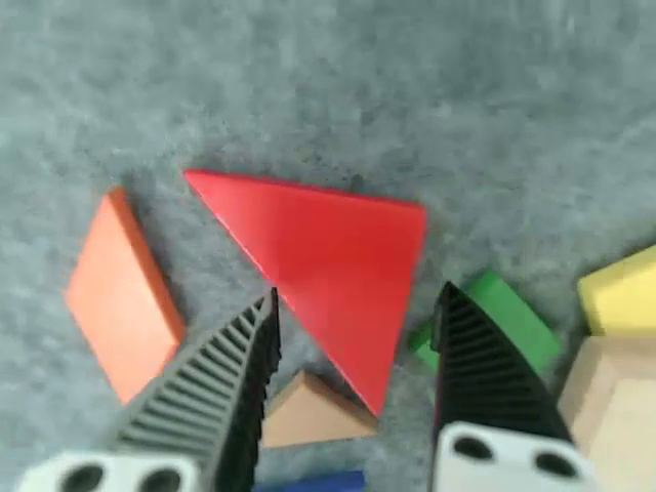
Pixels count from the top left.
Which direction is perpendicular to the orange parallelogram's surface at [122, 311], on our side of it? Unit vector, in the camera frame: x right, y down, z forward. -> (0.07, 0.29, -0.95)
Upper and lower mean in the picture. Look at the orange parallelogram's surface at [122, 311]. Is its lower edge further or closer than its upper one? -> Further.
